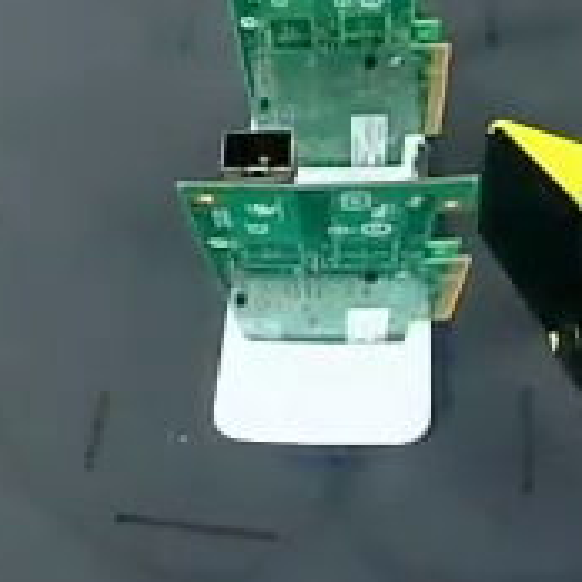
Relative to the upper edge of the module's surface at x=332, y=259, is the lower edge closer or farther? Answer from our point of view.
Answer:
farther
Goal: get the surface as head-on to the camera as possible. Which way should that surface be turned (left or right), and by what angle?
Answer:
turn it 3° right
